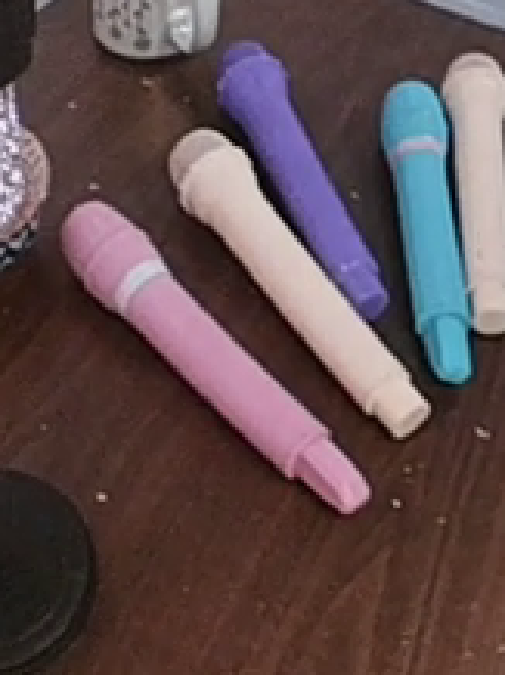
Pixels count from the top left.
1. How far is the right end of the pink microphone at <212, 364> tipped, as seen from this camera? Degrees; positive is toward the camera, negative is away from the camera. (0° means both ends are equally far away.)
27
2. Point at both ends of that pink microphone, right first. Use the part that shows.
<363, 504> and <69, 215>
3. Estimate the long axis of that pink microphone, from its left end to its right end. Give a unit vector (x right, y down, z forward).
x=0.67, y=0.61, z=-0.43
